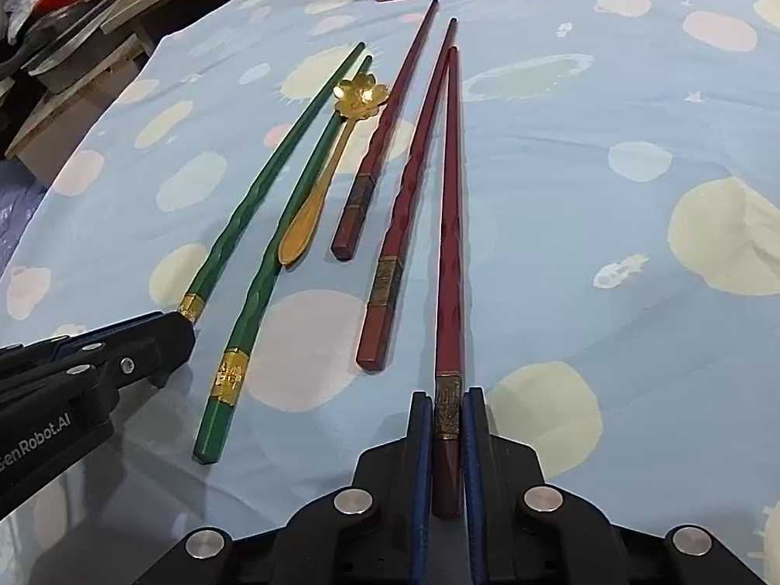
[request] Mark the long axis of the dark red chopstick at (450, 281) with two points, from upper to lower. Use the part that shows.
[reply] (454, 45) and (445, 518)
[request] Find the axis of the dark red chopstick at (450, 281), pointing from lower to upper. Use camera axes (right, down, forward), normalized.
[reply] (0.09, -0.81, 0.59)
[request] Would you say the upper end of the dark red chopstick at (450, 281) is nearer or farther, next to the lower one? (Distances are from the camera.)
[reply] farther
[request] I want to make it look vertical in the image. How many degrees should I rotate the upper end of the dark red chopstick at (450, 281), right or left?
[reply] turn it left by 1°
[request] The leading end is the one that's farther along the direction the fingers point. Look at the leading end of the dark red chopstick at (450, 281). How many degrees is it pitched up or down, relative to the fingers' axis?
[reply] up by 39°
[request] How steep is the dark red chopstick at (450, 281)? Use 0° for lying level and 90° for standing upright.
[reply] 2°
